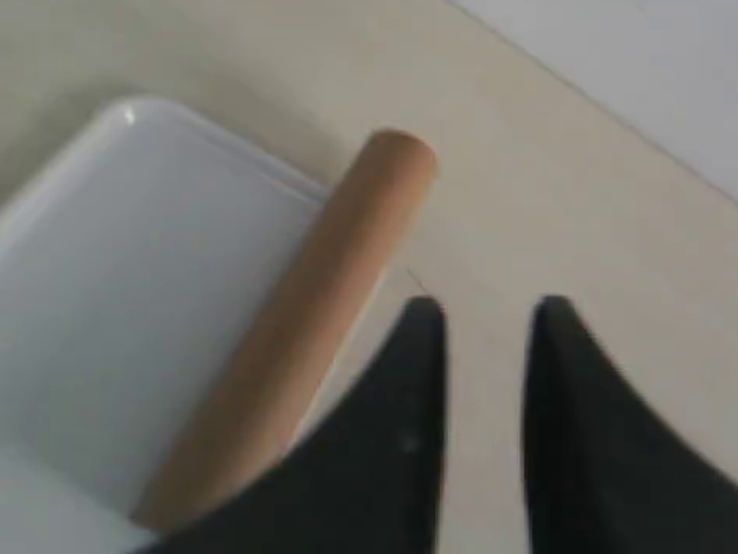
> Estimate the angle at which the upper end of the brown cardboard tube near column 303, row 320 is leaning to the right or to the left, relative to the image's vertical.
To the right by 30°.
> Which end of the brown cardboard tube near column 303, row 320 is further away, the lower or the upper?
The upper end.
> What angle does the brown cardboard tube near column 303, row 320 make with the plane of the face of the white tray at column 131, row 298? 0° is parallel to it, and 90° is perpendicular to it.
4°.
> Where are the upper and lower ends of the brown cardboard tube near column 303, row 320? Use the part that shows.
column 411, row 135 and column 174, row 542
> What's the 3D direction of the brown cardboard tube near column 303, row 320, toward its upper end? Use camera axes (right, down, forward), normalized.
[0.43, -0.81, 0.40]
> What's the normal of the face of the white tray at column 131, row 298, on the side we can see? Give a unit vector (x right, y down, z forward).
[0.28, -0.36, -0.89]
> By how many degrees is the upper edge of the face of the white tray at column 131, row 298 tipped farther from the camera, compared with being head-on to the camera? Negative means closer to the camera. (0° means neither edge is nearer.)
20
